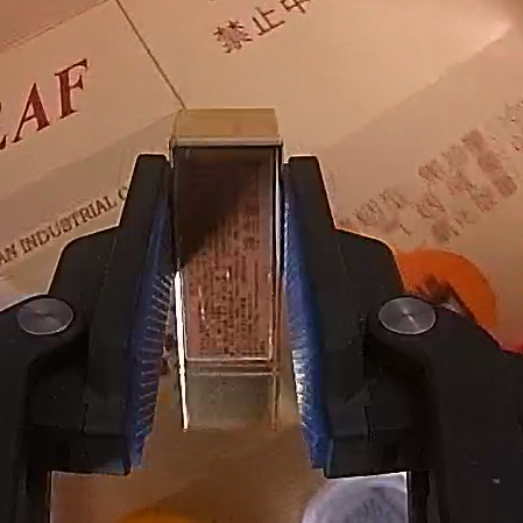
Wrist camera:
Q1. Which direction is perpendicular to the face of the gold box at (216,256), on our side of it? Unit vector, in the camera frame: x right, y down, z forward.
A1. (0.01, 0.33, -0.94)

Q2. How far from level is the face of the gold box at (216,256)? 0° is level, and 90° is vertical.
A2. 28°.

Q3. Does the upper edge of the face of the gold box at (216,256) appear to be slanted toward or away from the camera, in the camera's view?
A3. Toward.

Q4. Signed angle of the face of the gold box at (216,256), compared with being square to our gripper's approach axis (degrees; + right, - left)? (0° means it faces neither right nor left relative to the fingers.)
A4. -2

